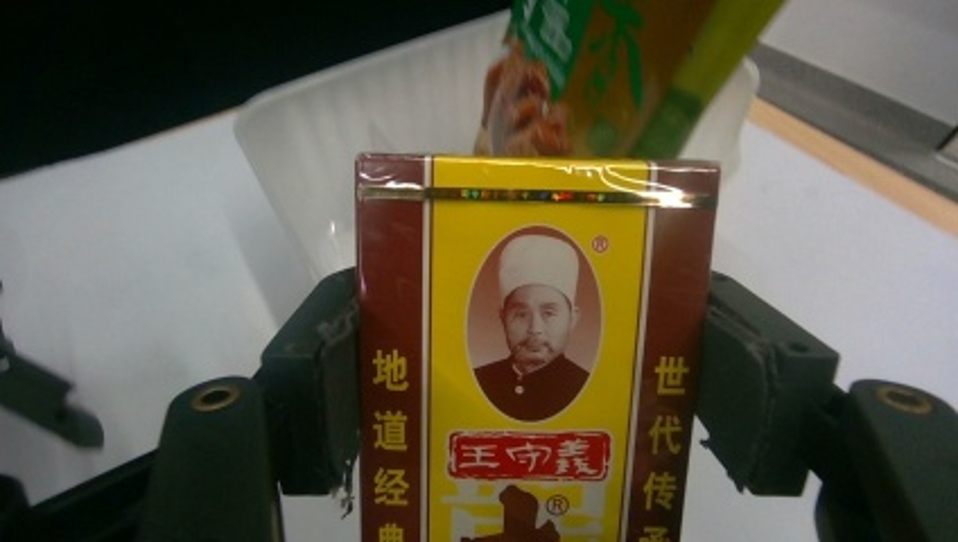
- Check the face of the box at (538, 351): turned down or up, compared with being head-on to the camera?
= Down
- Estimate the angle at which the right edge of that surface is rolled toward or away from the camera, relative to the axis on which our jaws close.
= Toward by 1°
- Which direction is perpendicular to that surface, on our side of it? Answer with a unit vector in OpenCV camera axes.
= (0.00, 0.12, -0.99)
